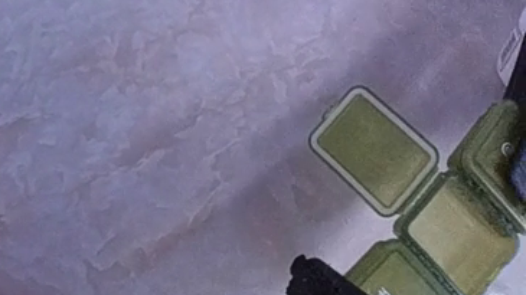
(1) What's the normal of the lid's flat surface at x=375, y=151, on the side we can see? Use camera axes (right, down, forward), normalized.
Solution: (-0.07, -0.30, -0.95)
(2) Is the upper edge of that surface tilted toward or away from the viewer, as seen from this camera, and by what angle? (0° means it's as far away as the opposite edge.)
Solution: 17 deg away from the viewer
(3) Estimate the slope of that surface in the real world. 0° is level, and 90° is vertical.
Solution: 7 deg
